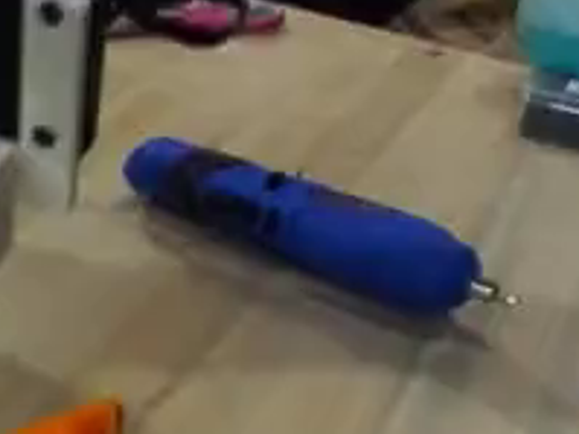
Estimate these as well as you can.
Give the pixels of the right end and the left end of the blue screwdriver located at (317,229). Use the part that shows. (515,307) and (128,156)
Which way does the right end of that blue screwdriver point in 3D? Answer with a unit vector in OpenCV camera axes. (0.86, 0.35, -0.37)
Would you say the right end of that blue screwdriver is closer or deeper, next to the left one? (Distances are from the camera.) closer
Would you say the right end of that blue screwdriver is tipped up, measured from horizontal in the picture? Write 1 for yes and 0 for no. 0
